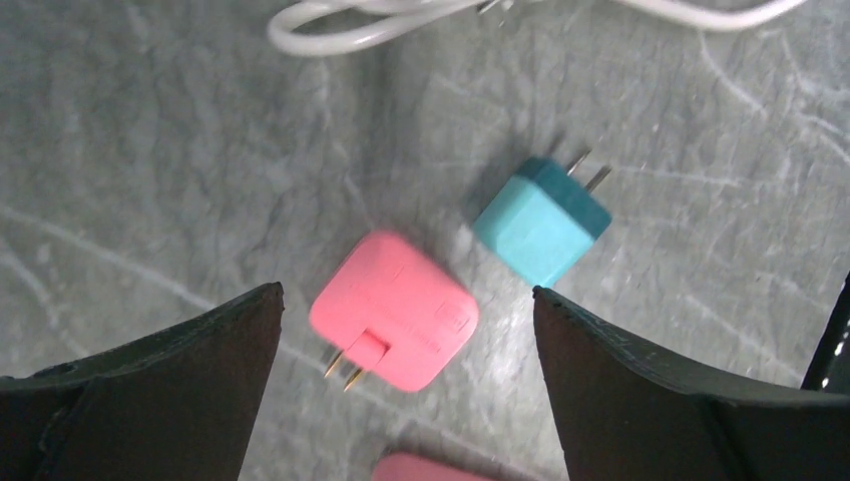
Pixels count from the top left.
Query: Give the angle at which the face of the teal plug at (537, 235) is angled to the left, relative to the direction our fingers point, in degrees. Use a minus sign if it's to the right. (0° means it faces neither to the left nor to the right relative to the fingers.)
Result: -7
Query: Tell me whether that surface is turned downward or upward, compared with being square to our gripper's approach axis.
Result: Up.
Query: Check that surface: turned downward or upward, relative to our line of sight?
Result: Down.
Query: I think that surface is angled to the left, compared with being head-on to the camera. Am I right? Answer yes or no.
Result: No.
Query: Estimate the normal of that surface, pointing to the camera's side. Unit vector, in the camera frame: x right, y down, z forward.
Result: (0.10, 0.22, -0.97)
